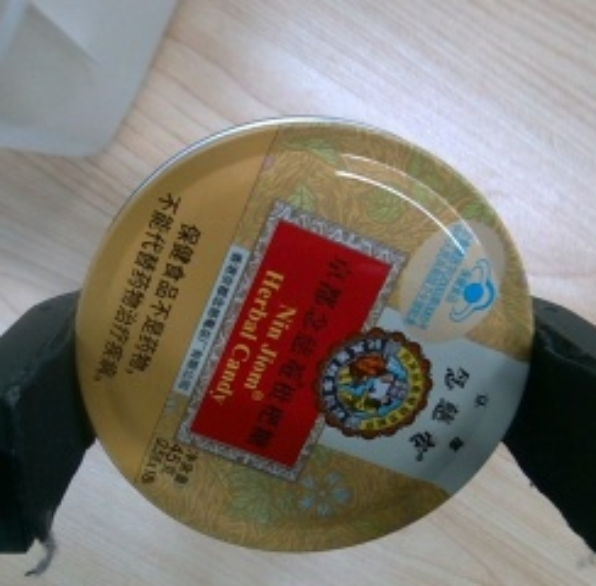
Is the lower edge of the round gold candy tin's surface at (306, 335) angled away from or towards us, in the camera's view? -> away
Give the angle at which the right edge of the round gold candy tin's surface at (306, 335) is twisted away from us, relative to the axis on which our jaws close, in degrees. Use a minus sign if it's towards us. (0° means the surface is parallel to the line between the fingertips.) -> 0
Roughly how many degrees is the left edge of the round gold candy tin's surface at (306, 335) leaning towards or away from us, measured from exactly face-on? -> towards by 6 deg
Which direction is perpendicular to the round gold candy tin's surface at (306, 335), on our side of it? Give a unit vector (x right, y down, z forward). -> x=0.09, y=0.25, z=-0.96
